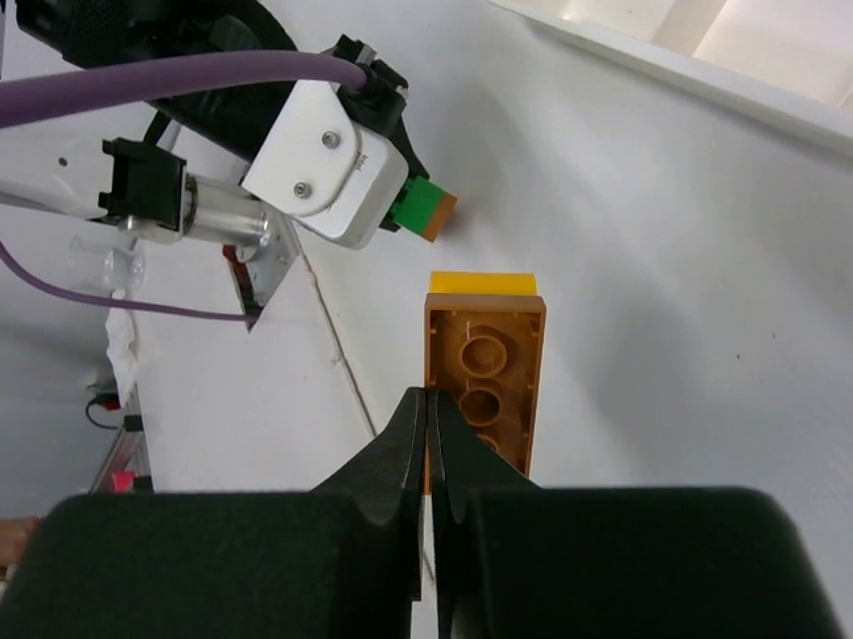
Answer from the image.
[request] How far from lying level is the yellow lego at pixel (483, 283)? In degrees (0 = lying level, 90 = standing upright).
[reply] 33 deg
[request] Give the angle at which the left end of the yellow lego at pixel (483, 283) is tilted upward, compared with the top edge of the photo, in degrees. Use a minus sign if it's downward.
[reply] 1
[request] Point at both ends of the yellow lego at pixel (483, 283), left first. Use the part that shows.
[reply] (429, 282) and (538, 285)
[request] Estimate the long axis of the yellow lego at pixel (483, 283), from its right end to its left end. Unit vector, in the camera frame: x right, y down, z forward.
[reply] [-0.97, -0.04, 0.23]
